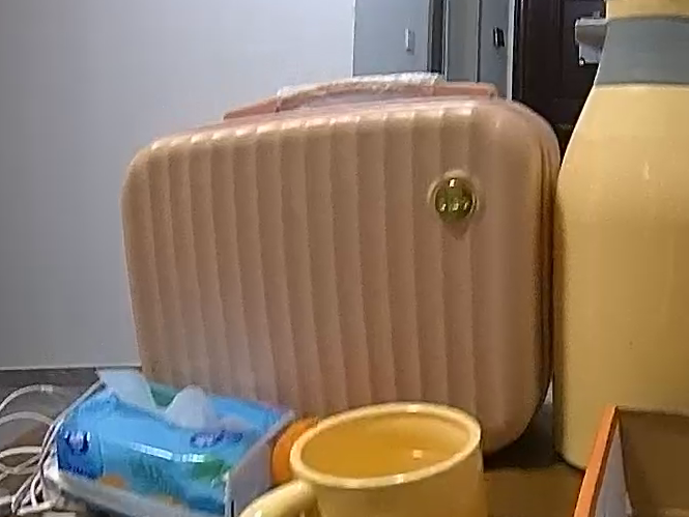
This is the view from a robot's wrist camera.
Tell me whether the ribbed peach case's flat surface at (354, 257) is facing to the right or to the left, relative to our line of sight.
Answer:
to the left
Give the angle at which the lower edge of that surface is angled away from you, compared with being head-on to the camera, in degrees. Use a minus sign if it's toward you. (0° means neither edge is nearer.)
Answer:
11
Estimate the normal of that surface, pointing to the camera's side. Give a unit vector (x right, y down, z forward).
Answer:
x=-0.37, y=0.17, z=-0.91
